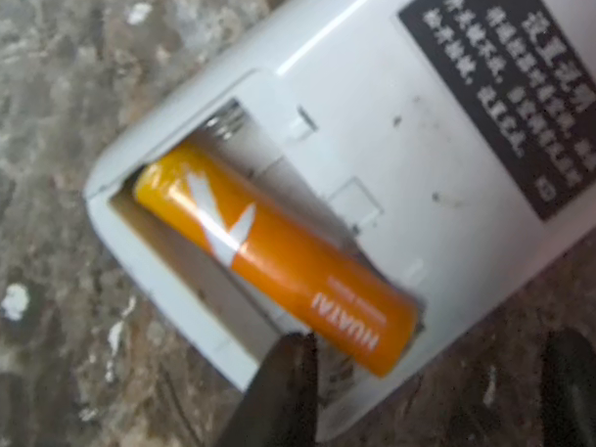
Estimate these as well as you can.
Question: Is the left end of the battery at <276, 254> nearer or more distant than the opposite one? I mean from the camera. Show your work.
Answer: Ends: left <149, 158>; right <404, 352>
Axis, right to left (right, down, forward): [-0.80, -0.57, -0.17]
Result: nearer

